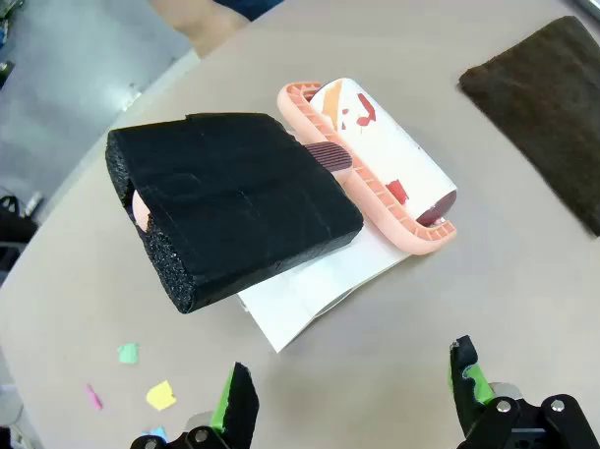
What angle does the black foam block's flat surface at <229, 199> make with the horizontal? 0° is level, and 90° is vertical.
46 degrees

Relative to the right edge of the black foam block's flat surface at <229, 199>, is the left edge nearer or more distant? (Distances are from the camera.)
nearer

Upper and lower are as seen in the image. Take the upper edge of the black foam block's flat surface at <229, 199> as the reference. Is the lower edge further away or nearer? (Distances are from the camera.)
nearer

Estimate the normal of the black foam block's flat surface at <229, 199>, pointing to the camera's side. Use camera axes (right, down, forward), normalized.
[0.43, -0.58, -0.69]

